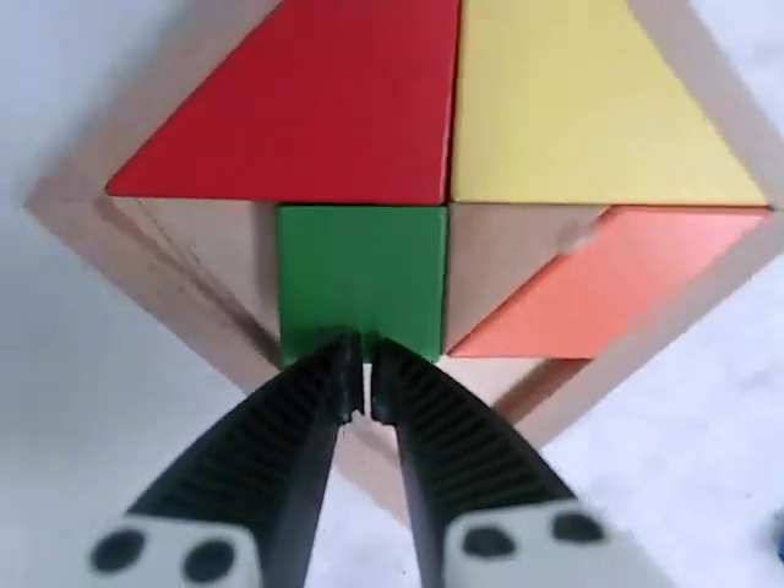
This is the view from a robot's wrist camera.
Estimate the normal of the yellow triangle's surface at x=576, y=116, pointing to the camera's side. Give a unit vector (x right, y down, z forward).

(0.04, 0.25, -0.97)

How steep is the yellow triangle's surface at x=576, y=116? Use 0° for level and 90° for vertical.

4°

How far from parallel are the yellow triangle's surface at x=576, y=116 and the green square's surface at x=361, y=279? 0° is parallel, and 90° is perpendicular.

2°

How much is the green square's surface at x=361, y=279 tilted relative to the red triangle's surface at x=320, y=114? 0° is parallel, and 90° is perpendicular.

3°

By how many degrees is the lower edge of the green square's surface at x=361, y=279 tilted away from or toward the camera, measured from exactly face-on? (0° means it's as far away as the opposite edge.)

15° away

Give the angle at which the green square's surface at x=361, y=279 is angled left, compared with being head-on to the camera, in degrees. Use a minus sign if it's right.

0

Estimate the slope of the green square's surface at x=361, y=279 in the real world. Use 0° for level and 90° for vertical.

5°

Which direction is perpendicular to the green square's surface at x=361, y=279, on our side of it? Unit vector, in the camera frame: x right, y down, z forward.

(0.05, 0.28, -0.96)

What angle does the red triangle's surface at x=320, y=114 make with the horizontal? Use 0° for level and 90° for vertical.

3°

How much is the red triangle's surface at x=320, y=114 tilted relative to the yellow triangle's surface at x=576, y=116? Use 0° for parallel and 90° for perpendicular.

2°

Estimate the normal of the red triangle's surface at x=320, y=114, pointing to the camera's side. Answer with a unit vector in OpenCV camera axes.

(0.05, 0.22, -0.97)

